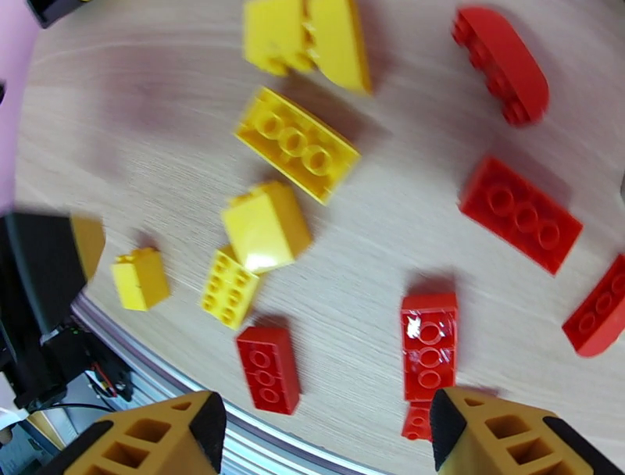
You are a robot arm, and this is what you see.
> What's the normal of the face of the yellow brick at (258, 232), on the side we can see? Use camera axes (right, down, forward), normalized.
x=-0.32, y=0.24, z=-0.92
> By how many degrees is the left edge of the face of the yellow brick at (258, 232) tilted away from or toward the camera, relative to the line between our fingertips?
away from the camera by 17 deg
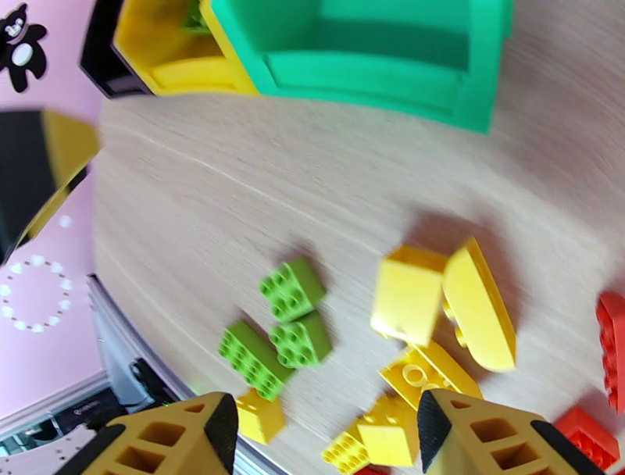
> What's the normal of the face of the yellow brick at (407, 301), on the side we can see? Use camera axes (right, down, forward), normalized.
x=-0.55, y=0.19, z=-0.81
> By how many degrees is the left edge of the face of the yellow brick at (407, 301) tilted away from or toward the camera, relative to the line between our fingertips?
away from the camera by 31 deg
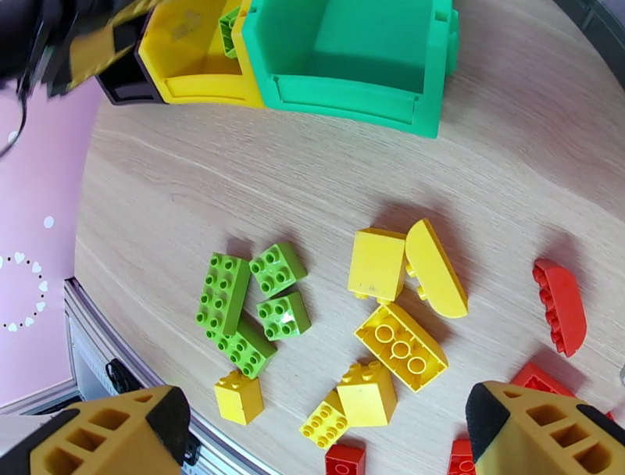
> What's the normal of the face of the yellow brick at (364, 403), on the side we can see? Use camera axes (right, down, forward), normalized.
x=-0.42, y=0.10, z=-0.90
